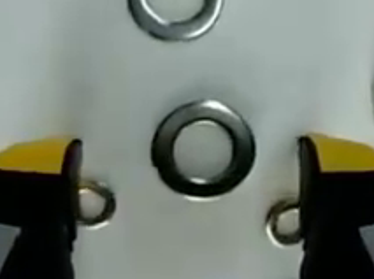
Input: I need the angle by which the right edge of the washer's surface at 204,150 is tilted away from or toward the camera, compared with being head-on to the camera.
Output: 2° away from the camera
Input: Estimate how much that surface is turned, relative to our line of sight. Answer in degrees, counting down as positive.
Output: 8
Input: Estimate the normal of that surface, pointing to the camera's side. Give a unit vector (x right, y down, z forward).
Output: [0.00, 0.11, -0.99]
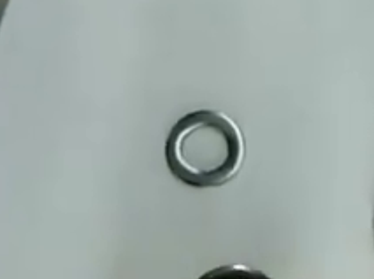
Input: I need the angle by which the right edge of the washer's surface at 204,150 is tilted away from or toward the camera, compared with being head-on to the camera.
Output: 5° toward the camera
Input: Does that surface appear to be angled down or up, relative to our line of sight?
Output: up
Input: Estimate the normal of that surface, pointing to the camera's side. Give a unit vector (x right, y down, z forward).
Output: [-0.14, -0.24, -0.96]
